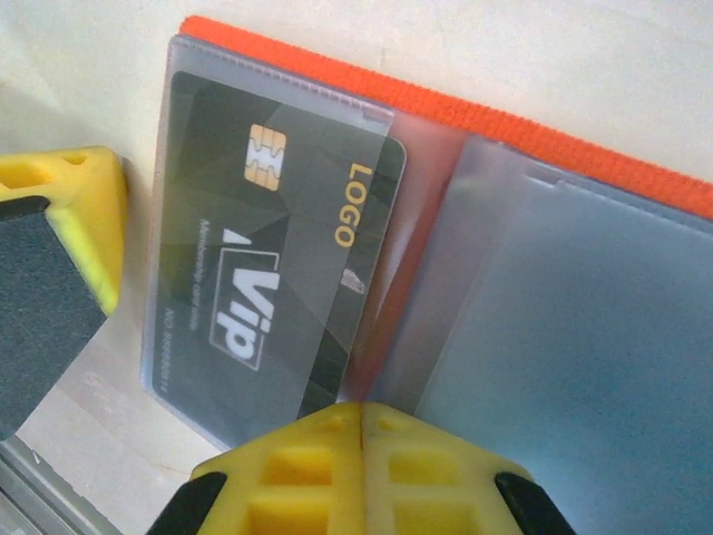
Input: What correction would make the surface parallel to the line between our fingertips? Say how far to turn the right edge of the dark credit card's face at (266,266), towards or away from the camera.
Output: turn it 26 deg away from the camera
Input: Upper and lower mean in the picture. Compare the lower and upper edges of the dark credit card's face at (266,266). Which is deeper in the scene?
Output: lower
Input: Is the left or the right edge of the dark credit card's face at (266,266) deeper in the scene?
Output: left
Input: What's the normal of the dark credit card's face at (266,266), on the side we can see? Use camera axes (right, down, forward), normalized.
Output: [-0.44, 0.26, -0.86]
